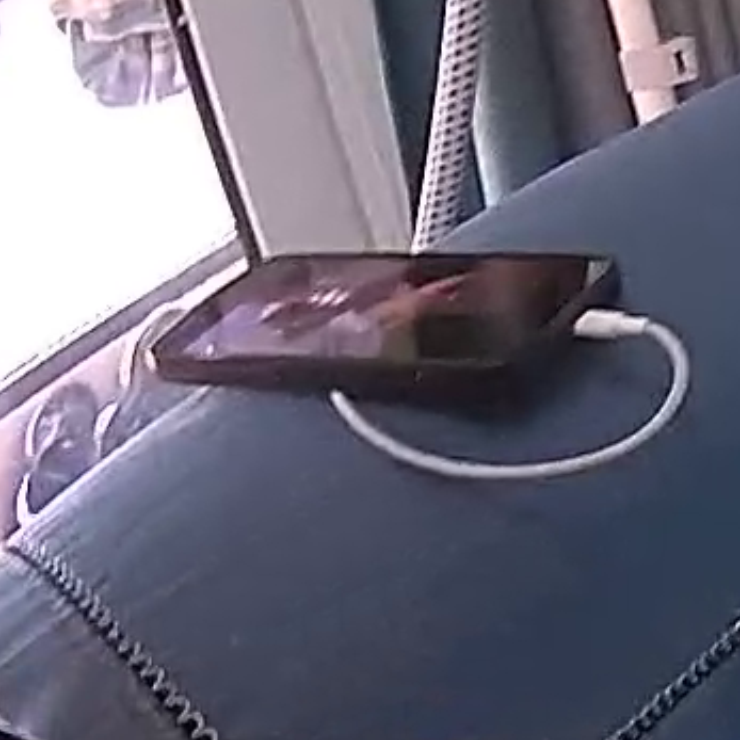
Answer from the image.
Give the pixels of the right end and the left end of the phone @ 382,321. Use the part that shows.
617,312 and 149,339

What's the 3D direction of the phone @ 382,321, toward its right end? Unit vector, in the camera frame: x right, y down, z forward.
(0.83, -0.01, -0.55)

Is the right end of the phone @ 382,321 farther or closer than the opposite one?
Closer

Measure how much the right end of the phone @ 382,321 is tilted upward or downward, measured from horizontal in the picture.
3° up

